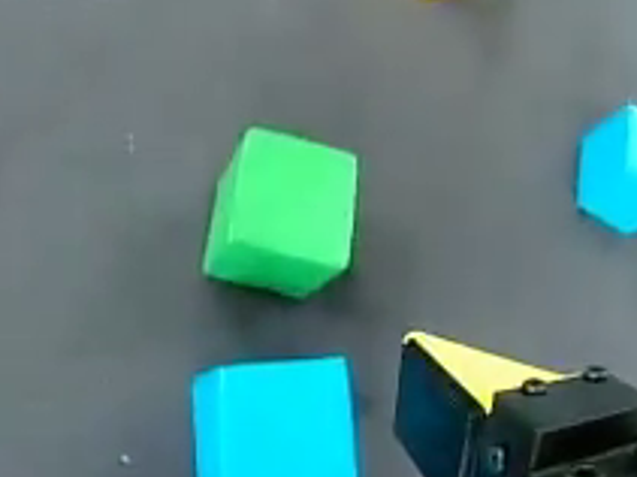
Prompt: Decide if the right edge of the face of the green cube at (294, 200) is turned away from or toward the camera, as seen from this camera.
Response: away from the camera

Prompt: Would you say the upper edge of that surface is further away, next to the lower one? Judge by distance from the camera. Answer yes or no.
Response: yes

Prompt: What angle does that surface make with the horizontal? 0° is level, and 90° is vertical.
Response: 1°

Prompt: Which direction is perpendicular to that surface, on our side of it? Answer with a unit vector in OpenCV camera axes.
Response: (0.35, -0.33, -0.88)

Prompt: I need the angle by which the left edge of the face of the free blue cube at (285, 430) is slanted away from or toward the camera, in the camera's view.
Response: 17° toward the camera

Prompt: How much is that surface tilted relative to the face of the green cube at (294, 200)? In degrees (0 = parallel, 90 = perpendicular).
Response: 1°

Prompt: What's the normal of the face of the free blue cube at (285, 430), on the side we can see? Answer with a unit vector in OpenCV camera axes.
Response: (0.34, -0.32, -0.88)

